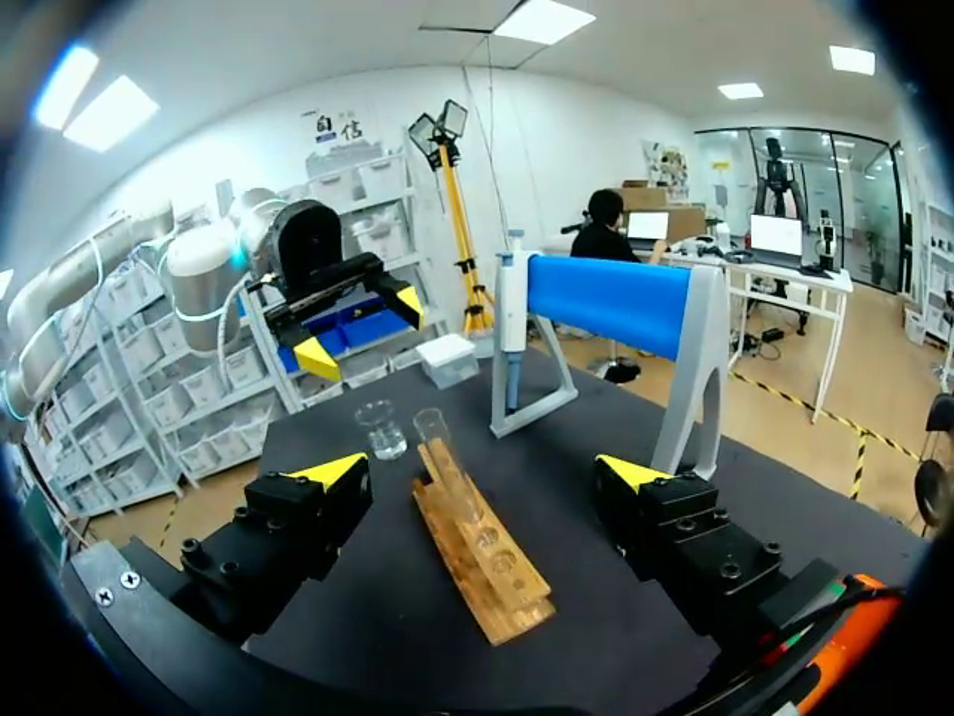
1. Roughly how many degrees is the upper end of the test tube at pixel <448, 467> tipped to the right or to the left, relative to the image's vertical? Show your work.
Ends: upper <424, 409>; lower <473, 523>
Result: to the left by 23 deg
